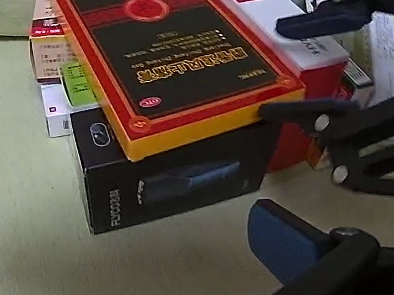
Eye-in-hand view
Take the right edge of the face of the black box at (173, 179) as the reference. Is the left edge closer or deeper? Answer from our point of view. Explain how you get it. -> Normal (right, down, forward): (0.38, 0.73, -0.56)
Result: closer
